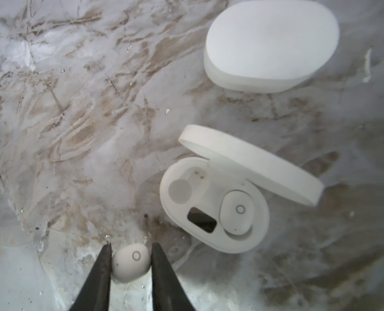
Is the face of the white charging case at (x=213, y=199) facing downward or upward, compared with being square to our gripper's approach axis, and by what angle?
34° up
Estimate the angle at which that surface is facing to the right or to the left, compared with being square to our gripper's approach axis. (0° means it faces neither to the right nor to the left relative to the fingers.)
20° left
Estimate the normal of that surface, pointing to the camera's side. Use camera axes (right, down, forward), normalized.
(0.05, -0.12, -0.99)
